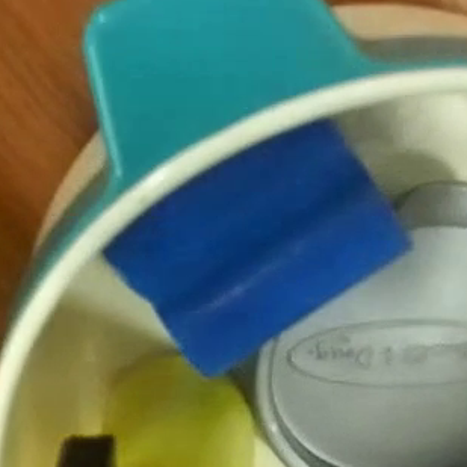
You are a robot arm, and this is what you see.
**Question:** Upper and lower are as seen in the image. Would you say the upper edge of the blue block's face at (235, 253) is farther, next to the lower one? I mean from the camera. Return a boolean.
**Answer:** false

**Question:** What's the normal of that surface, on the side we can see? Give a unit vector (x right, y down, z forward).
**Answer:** x=-0.02, y=0.20, z=-0.98

